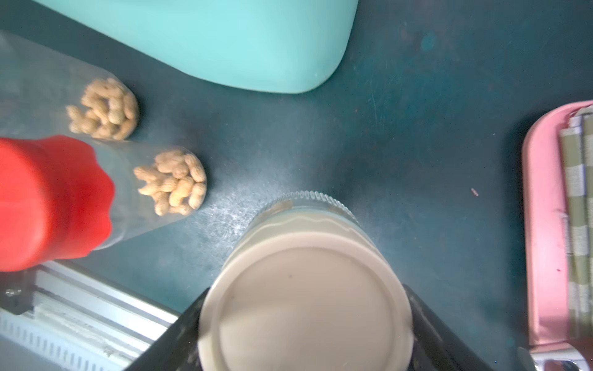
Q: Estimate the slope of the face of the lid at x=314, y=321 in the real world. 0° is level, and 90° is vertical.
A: 9 degrees
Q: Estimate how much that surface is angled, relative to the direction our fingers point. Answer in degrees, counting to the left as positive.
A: -1
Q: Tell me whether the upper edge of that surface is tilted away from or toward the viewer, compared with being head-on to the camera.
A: toward
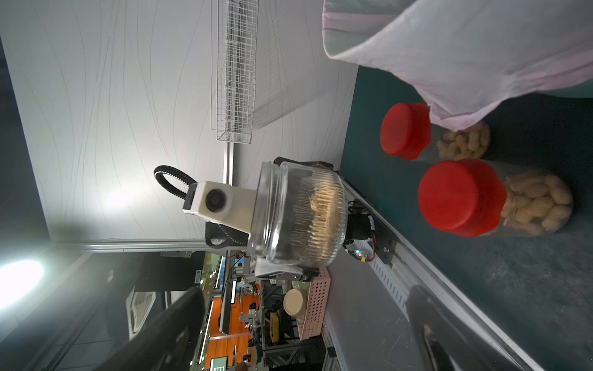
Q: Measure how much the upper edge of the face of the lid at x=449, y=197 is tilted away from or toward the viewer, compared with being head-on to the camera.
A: 0 degrees
